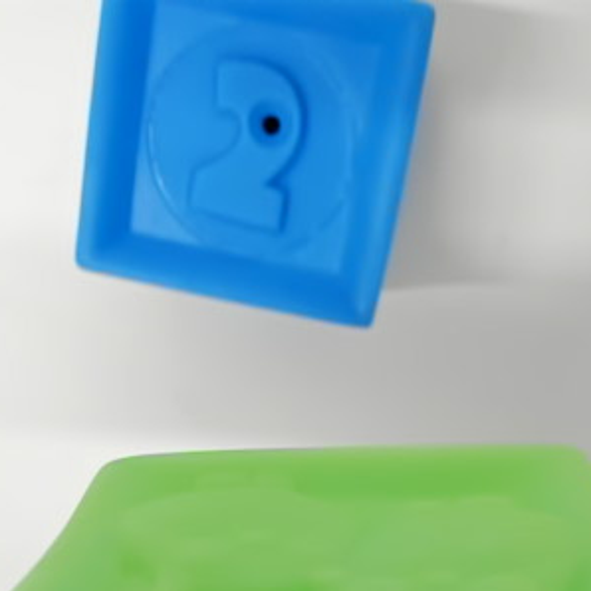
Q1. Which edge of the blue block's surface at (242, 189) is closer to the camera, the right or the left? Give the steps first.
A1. Normal (right, down, forward): [-0.12, 0.09, -0.99]
Result: The right edge.

